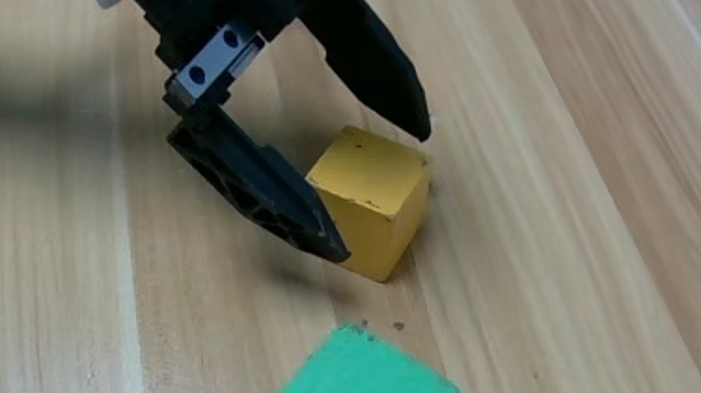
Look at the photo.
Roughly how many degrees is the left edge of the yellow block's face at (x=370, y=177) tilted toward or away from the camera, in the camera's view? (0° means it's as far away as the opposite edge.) 4° toward the camera
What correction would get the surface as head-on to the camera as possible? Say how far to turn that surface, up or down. turn it 47° down
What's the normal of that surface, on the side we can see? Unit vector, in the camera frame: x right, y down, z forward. x=0.03, y=-0.71, z=-0.70
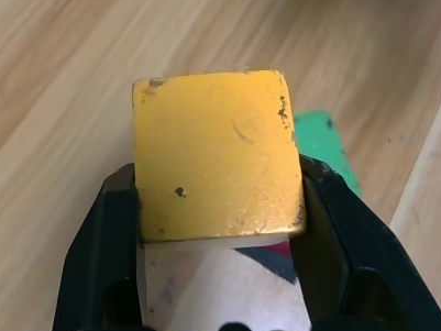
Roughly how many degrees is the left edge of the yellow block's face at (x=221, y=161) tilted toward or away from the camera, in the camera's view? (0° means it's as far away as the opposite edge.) 5° toward the camera
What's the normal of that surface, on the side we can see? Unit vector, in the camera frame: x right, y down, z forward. x=0.07, y=-0.22, z=-0.97
